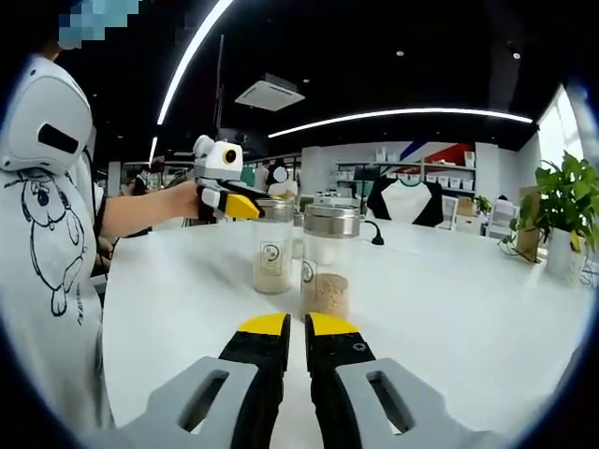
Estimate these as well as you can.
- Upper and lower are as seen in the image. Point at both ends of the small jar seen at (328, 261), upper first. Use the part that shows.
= (334, 205) and (320, 316)
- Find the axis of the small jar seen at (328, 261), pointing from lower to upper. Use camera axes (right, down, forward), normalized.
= x=0.08, y=-0.99, z=-0.14
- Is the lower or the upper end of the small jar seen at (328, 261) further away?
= the lower end
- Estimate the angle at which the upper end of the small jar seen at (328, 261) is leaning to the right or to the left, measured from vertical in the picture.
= to the right by 7 degrees
